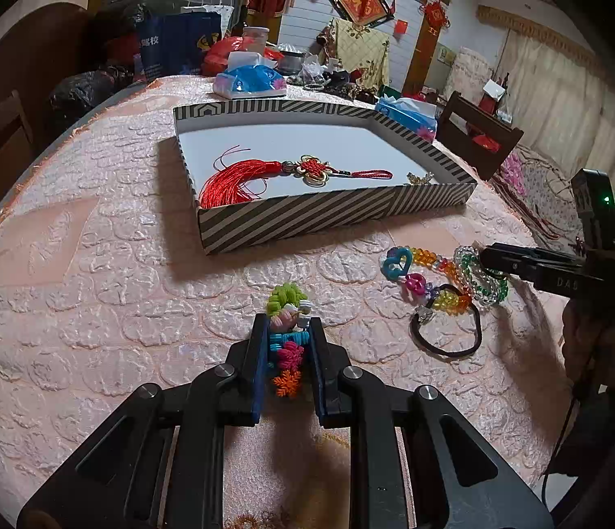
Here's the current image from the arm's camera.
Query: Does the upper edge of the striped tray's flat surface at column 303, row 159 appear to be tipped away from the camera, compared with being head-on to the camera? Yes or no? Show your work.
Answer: Normal (right, down, forward): (0.21, -0.63, -0.75)
Result: Yes
